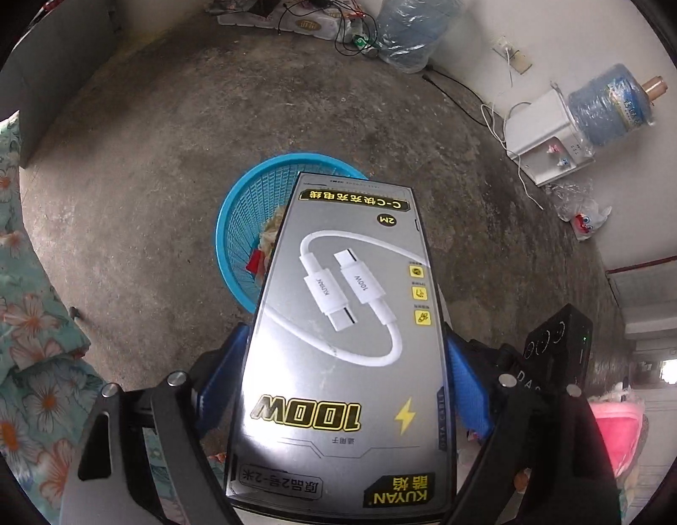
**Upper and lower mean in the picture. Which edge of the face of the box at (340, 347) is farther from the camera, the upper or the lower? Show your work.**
Normal (right, down, forward): (0.07, -0.62, -0.78)
Result: Upper.

